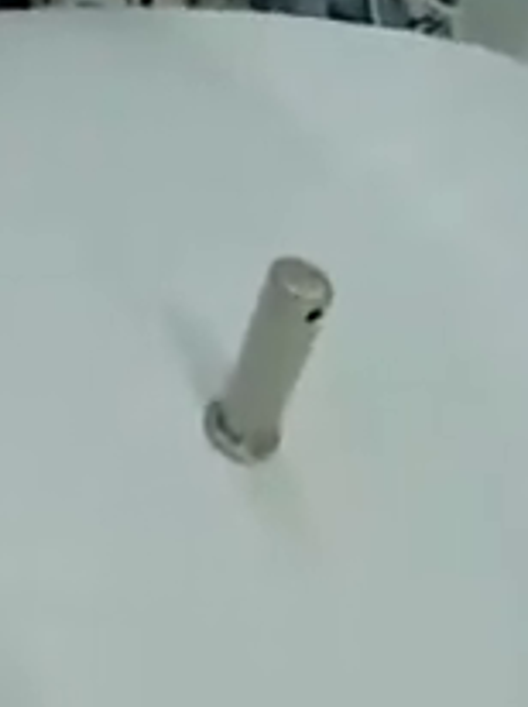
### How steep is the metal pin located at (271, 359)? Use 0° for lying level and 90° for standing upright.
89 degrees.

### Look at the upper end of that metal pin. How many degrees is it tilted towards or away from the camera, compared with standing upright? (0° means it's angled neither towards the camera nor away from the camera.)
Away by 1 degree.

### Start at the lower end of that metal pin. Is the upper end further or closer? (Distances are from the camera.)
Closer.

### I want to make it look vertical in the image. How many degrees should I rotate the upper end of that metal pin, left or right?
Turn it left by 21 degrees.

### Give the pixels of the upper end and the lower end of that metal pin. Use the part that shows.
(307, 262) and (230, 456)

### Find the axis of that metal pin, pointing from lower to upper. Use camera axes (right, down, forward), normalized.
x=0.30, y=-0.72, z=-0.62

